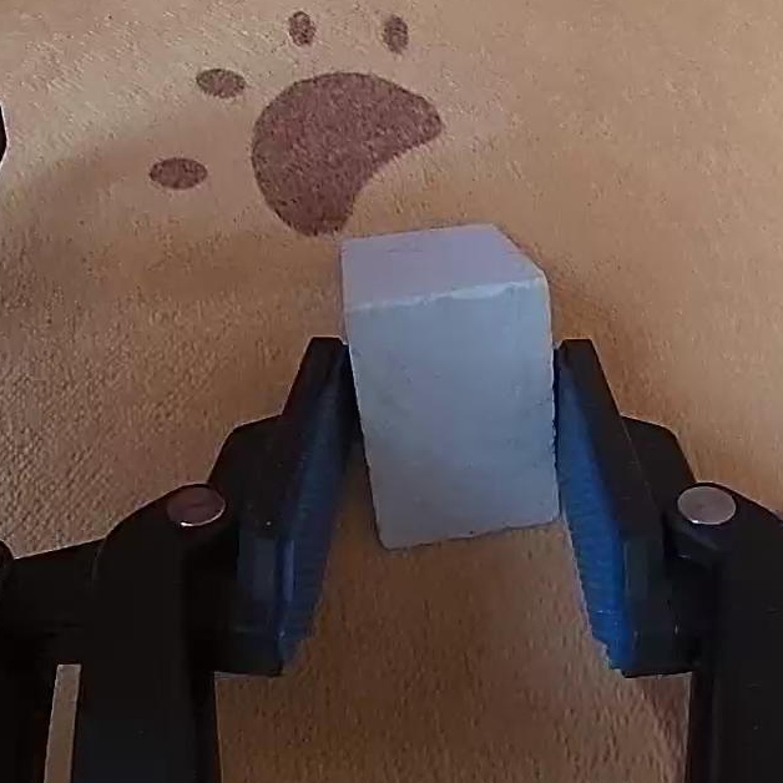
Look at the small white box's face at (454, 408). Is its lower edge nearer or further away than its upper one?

further away

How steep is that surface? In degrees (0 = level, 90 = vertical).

43 deg

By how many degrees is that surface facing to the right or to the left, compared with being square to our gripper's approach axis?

7 deg to the right

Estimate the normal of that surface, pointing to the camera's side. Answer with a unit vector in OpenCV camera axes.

(0.04, 0.35, -0.94)

